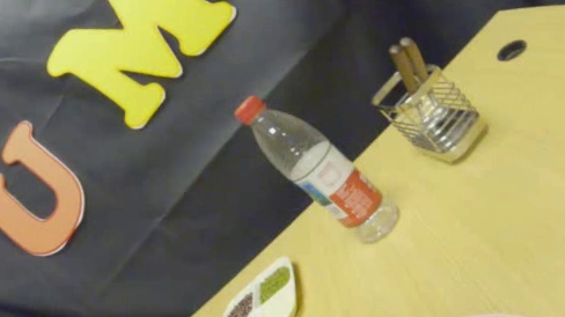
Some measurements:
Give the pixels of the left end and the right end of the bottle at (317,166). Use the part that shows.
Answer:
(241,103) and (388,232)
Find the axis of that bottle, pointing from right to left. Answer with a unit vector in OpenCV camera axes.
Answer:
(-0.72, -0.69, -0.09)
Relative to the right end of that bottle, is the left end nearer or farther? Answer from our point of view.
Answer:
nearer
